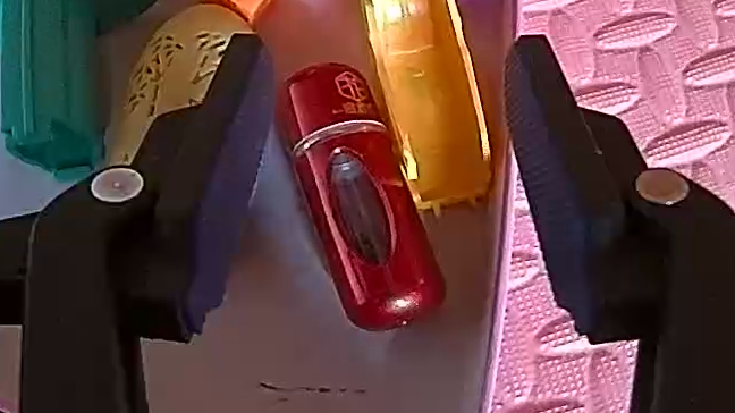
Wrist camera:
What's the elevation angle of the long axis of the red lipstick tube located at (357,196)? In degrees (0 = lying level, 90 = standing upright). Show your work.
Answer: Ends: lower (400,326); upper (317,64)
Axis, upper to lower (right, down, forward): x=0.28, y=0.90, z=-0.35
Up: x=-0.07, y=-0.33, z=-0.94
Result: 1°.
